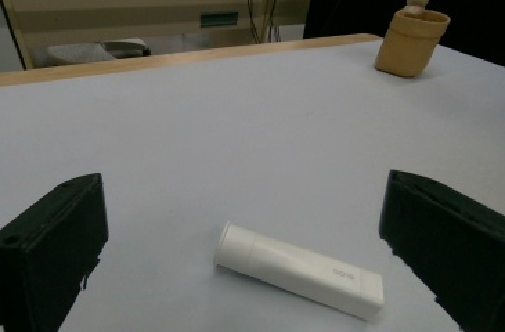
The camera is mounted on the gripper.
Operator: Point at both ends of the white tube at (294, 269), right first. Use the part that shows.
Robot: (383, 302) and (219, 241)
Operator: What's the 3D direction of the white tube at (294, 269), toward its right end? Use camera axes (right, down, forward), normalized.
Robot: (0.95, 0.32, -0.01)
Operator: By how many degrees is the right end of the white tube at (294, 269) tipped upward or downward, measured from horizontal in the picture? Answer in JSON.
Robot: {"direction": "down", "degrees": 20}
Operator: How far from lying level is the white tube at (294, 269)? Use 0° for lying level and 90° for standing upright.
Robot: 5 degrees
